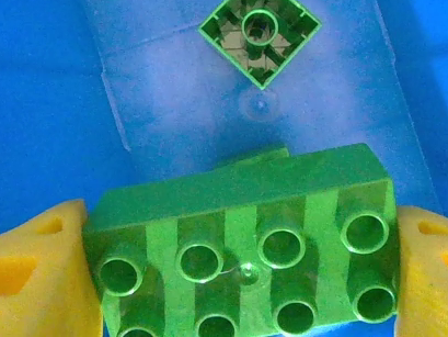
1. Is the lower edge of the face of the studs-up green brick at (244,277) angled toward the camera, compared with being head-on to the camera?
No
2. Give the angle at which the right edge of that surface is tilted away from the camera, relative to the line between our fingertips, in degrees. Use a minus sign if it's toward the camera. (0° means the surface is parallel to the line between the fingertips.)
3
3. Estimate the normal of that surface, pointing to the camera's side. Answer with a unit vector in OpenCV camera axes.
(0.01, 0.43, -0.91)
